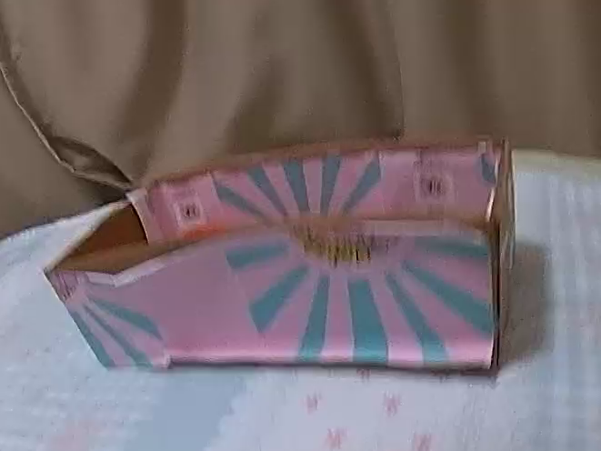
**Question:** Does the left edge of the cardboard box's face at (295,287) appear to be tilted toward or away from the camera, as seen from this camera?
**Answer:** away

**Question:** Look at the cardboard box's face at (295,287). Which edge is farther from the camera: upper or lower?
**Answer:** lower

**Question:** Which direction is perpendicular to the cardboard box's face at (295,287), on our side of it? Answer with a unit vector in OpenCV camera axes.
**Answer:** (-0.33, 0.40, -0.85)

